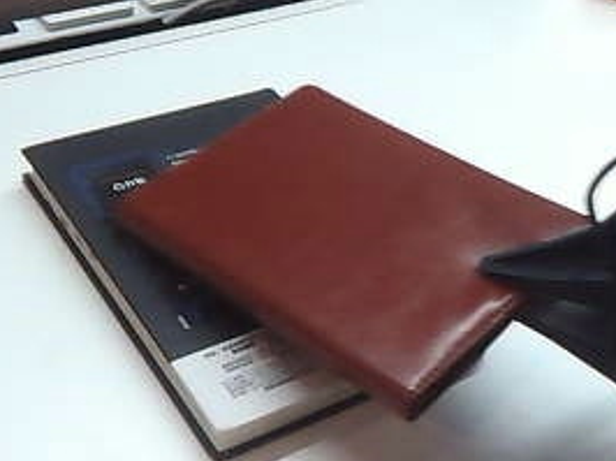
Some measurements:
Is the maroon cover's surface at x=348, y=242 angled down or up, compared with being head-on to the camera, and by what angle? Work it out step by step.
Normal (right, down, forward): x=-0.09, y=-0.75, z=-0.66
Result: 48° up

